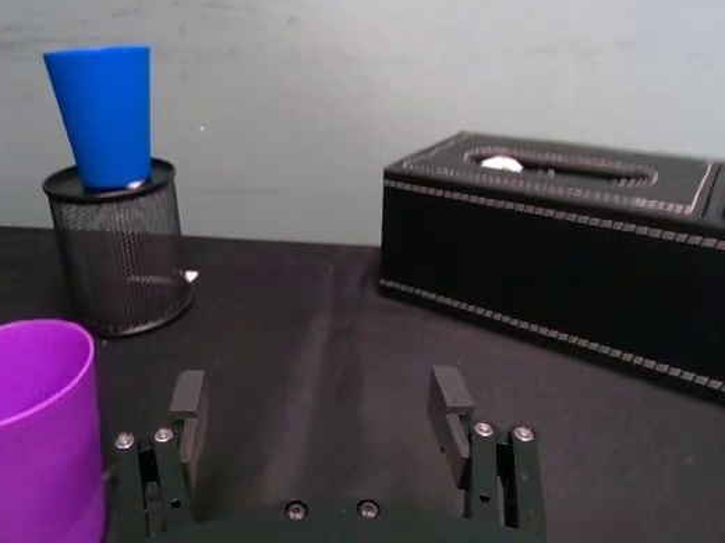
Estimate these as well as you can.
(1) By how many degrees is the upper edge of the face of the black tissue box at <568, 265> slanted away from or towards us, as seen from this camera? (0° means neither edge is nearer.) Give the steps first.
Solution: Normal (right, down, forward): (-0.54, 0.41, -0.74)
Result: 25° towards.
